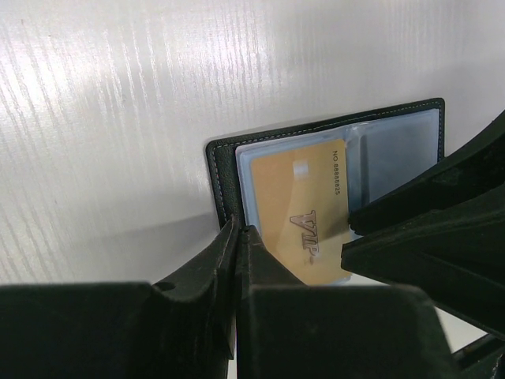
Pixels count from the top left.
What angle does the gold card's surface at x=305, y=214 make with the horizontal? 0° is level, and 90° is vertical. 1°.
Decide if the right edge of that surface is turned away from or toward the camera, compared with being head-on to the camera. Away.
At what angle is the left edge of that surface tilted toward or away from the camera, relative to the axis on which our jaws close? 22° toward.
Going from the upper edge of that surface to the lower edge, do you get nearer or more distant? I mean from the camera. More distant.
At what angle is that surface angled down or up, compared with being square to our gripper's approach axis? 35° up.
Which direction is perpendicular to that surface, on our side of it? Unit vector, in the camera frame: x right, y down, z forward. (0.36, 0.22, -0.91)
